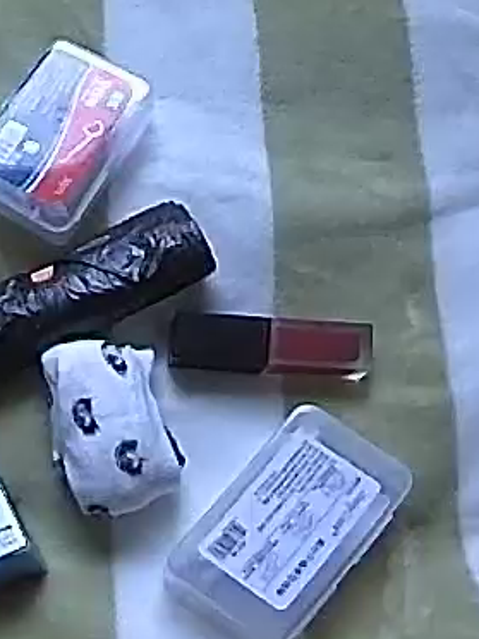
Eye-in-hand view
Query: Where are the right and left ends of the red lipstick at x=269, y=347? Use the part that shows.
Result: x=372, y=356 and x=167, y=336
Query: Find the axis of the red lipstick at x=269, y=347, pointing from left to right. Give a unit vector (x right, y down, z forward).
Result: (0.99, 0.12, 0.11)
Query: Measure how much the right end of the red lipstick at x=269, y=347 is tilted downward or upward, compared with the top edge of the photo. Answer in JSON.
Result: {"direction": "down", "degrees": 6}
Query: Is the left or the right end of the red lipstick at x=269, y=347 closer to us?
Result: Left
